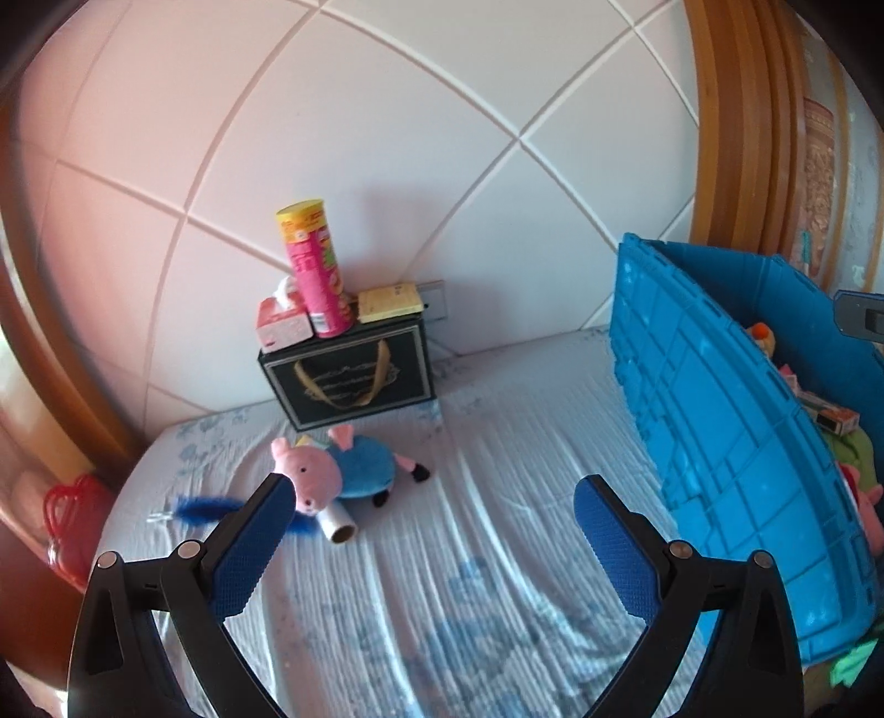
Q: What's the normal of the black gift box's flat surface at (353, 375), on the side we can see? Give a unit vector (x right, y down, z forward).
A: (0.24, 0.58, -0.78)
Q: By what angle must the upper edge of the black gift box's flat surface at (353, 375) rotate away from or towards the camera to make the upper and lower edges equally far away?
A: turn it 38 degrees away from the camera
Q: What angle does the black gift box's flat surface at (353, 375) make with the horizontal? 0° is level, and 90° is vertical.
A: 90 degrees
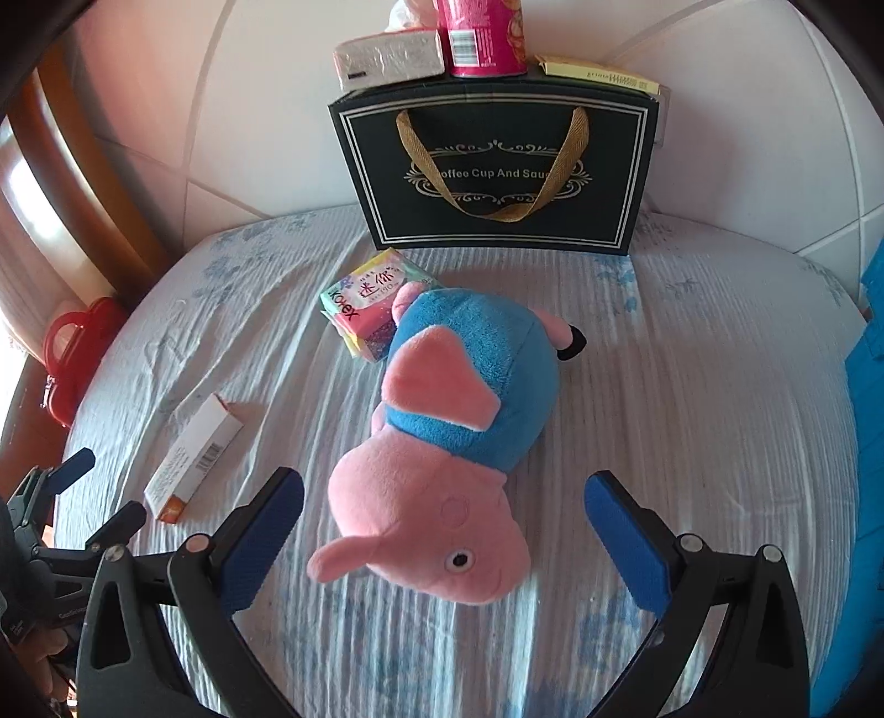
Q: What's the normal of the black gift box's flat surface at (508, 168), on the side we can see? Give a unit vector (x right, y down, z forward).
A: (-0.13, 0.84, -0.52)
